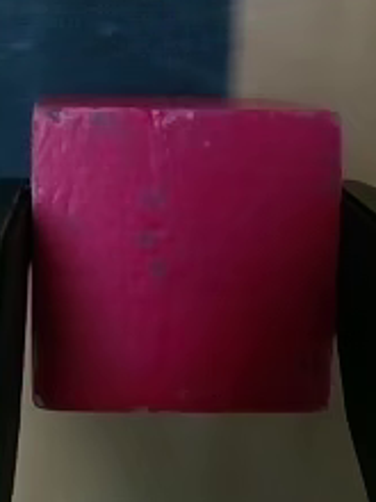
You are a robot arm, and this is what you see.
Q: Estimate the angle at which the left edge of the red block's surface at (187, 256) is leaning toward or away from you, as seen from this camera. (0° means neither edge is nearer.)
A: toward me by 8°
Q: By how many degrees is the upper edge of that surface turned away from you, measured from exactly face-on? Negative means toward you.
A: -12
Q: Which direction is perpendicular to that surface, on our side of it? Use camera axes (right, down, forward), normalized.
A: (0.13, 0.19, -0.97)
